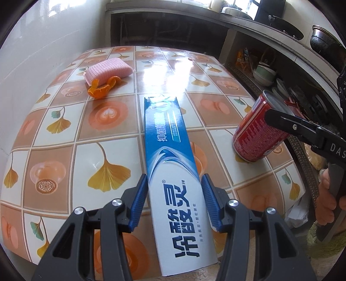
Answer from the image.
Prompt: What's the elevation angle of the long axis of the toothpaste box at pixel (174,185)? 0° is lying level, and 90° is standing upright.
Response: 5 deg

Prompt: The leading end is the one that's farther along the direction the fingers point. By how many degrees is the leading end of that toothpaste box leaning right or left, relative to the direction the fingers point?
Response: left by 10 deg

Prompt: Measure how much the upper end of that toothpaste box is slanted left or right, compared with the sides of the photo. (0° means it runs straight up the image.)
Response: left by 9 deg

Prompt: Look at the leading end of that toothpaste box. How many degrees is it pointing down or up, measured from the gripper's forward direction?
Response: up by 36 deg

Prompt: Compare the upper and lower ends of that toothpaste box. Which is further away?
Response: upper

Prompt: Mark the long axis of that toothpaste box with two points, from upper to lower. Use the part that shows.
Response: (160,95) and (189,272)

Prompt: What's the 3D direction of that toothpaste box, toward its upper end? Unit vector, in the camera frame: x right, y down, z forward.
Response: (-0.15, -0.75, 0.64)

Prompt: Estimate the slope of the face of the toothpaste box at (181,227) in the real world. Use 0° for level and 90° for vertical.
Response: 11 deg

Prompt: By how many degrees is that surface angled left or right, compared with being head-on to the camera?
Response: right by 10 deg

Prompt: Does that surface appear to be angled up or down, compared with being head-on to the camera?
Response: up

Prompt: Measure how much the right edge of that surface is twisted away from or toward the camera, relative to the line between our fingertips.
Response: away by 6 deg

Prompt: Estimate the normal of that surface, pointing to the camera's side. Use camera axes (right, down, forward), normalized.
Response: (0.11, -0.74, -0.67)

